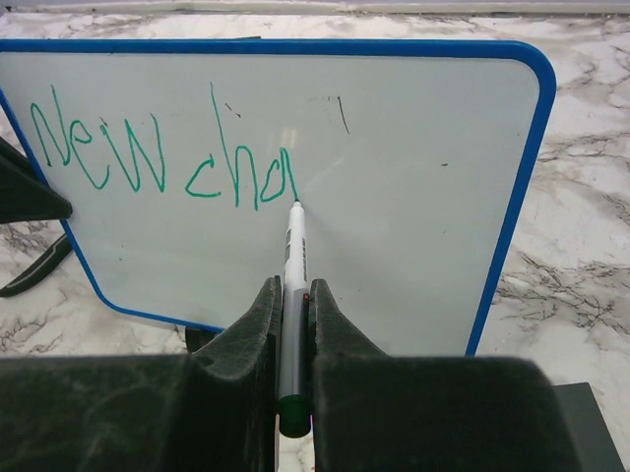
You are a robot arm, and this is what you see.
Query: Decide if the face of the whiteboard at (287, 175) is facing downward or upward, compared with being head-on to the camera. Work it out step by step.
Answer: Normal (right, down, forward): [-0.25, 0.59, -0.77]
Result: Down
